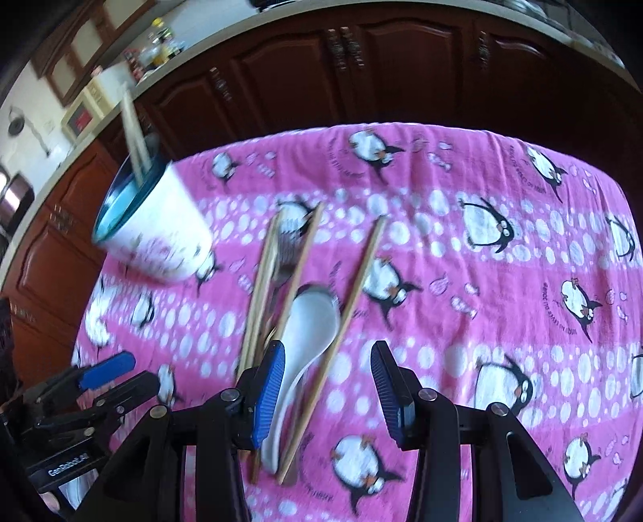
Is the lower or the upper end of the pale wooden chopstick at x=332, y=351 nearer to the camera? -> The lower end
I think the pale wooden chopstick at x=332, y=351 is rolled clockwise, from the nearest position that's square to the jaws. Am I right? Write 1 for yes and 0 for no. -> 1
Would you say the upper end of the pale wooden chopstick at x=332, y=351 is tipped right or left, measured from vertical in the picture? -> Right
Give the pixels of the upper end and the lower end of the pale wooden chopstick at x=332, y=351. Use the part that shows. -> x=383, y=215 and x=275, y=482
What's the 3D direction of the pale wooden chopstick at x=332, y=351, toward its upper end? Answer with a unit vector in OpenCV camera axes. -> (0.38, -0.81, 0.45)
